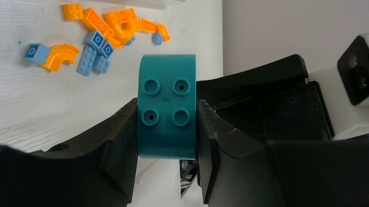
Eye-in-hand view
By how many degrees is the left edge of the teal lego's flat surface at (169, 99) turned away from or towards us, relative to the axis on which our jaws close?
Towards by 1°
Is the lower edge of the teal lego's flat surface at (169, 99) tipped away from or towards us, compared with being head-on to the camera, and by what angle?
Towards by 7°
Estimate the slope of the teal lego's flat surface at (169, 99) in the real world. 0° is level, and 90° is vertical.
65°
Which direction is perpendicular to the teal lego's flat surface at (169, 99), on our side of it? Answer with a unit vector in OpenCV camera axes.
[0.03, -0.10, -0.99]
